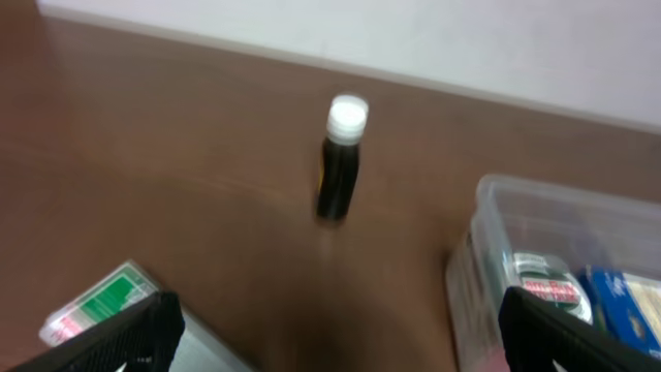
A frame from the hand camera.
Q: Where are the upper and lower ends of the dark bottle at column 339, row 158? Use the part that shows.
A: column 348, row 95 and column 331, row 220
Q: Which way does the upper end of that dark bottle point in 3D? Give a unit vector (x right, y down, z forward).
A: (0.11, -0.82, -0.56)
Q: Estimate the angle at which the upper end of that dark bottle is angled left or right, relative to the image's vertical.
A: 8° right
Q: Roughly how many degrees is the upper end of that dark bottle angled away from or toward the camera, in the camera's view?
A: 30° toward the camera
